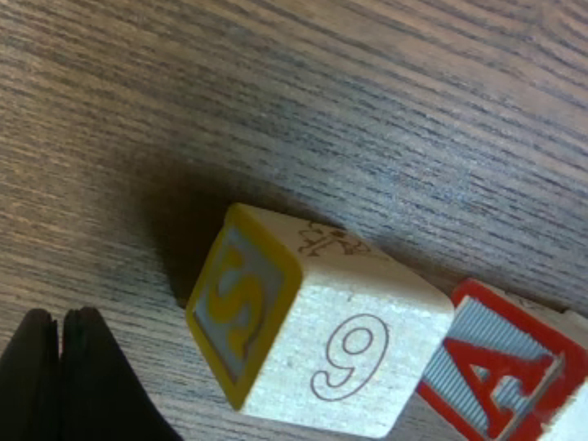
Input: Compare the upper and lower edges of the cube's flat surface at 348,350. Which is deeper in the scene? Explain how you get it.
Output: Normal (right, down, forward): [0.45, 0.39, -0.80]
Result: The lower edge.
